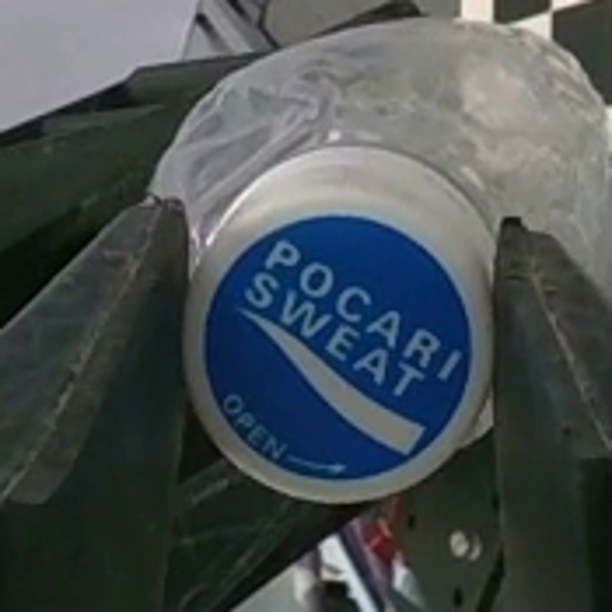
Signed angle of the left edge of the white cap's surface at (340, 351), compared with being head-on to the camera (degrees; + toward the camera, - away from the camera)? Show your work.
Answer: Normal (right, down, forward): (-0.09, 0.31, -0.95)
Result: -4
